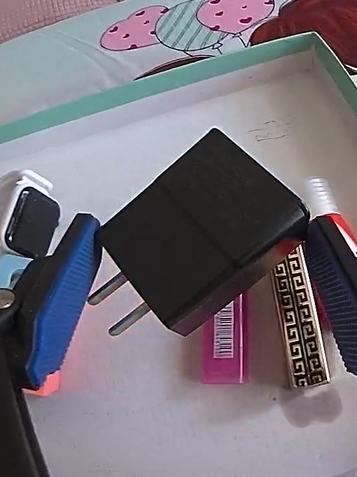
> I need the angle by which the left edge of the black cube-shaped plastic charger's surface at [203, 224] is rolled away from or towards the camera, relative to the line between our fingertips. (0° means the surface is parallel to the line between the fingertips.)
15° away
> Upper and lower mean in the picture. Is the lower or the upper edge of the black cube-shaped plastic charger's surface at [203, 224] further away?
upper
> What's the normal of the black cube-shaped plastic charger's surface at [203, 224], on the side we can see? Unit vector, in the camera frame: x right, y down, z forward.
x=-0.29, y=-0.33, z=-0.90
